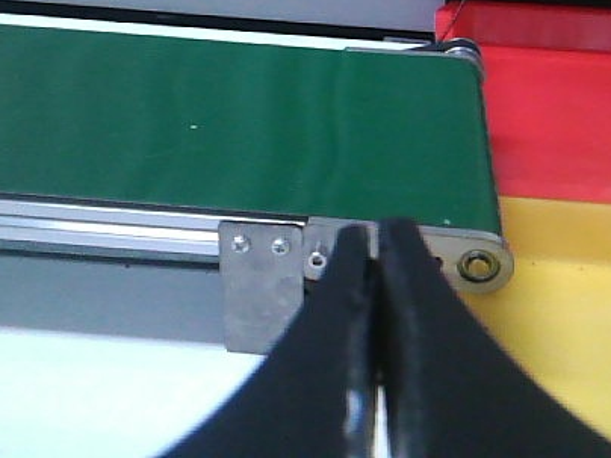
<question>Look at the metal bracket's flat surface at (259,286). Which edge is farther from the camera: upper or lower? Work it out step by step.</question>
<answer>Normal (right, down, forward): [-0.13, 0.62, -0.77]
Result: lower</answer>
